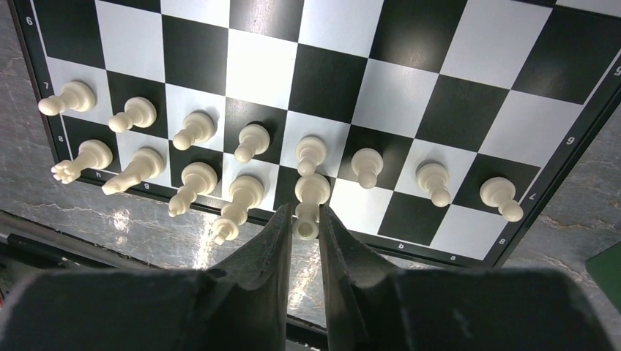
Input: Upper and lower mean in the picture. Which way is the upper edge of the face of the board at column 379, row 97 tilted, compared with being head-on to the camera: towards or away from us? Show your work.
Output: Normal (right, down, forward): [-0.14, 0.50, -0.85]
Result: towards
